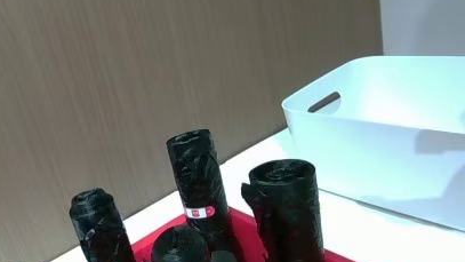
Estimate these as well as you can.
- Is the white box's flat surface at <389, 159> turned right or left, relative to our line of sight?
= left
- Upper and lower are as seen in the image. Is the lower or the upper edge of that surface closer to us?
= upper
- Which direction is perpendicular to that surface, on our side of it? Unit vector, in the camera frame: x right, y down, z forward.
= x=-0.67, y=0.46, z=-0.58
